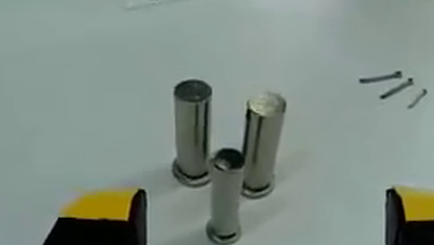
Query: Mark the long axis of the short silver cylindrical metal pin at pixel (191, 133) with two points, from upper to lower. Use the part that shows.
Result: (194, 80) and (190, 185)
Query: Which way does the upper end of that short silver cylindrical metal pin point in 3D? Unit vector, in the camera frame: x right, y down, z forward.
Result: x=0.08, y=-0.74, z=-0.66
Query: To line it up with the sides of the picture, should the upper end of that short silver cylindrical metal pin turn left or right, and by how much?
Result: Turn it left by 2°.
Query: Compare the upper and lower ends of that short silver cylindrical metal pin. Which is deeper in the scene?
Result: Lower.
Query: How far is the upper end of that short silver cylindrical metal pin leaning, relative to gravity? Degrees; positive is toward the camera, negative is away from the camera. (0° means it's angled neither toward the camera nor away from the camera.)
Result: -2
